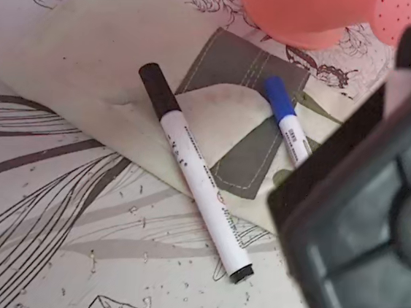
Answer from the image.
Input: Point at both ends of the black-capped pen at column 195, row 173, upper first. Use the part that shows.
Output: column 147, row 63 and column 241, row 279
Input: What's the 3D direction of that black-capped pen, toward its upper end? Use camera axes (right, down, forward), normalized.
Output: (-0.39, -0.85, 0.35)
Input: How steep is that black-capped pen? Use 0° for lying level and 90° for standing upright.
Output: 6°.
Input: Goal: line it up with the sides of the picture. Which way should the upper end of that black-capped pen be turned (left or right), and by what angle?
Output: Turn it right by 24°.
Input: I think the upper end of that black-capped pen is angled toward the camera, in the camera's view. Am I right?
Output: No.
